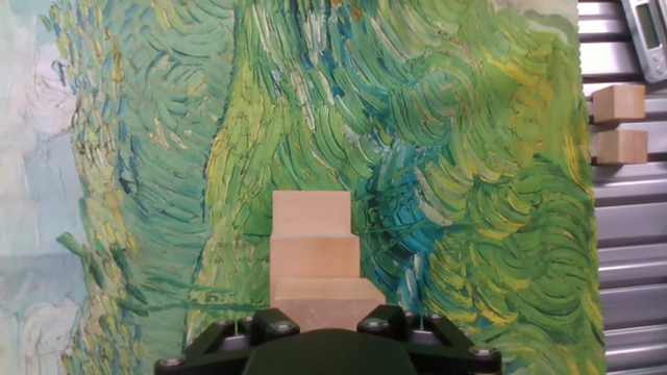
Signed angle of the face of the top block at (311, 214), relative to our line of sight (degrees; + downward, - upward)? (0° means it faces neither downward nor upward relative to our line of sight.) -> -4
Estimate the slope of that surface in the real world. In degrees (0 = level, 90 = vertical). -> 6 deg
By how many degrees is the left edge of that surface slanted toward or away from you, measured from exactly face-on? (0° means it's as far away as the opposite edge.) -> 4 deg toward
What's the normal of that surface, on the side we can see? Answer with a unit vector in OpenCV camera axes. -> (0.11, -0.13, -0.99)
